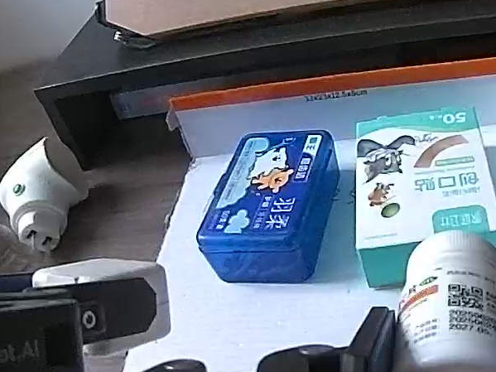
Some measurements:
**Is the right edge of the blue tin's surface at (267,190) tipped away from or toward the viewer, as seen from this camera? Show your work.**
Normal (right, down, forward): (-0.30, -0.73, -0.61)
Result: toward

